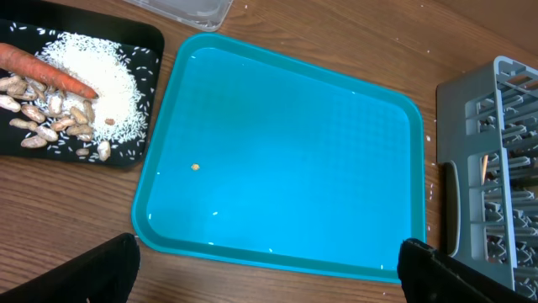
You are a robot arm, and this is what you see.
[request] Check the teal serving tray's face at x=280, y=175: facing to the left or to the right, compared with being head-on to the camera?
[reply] To the right
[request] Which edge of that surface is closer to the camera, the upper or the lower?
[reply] The lower edge
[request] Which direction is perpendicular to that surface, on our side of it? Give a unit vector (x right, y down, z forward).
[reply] [0.28, -0.25, -0.92]
